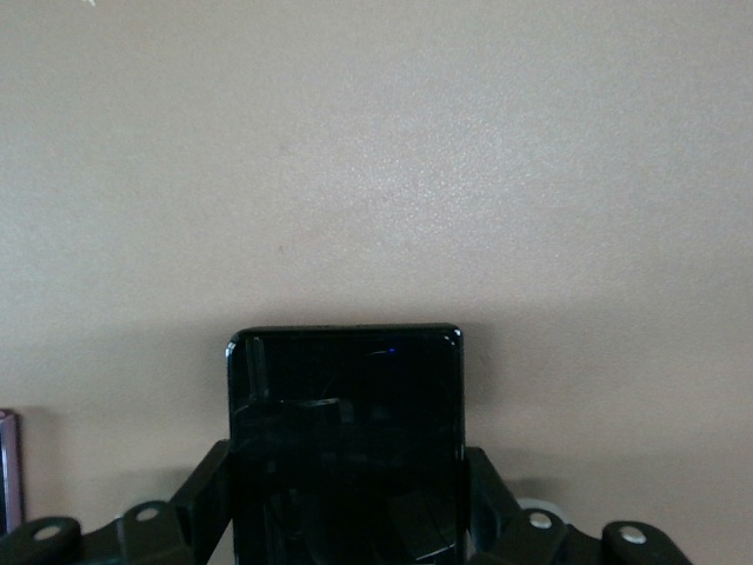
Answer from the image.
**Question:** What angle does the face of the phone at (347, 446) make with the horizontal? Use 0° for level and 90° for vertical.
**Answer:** 2°.

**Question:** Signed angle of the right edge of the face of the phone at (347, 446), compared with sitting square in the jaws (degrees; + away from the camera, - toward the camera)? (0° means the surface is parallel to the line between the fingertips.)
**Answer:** -2

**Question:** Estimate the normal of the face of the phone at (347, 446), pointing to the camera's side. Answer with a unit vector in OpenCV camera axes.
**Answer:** [-0.05, 0.01, -1.00]

